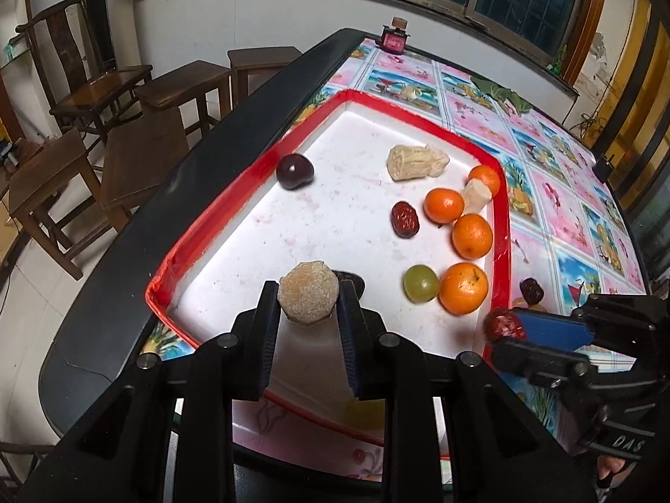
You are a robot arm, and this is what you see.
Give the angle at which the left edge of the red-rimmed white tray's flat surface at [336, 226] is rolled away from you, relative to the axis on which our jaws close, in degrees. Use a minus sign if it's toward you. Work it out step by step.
Normal (right, down, forward): [0.18, -0.51, -0.84]
Line between the fingertips: [0.99, 0.00, 0.11]
Result: -5
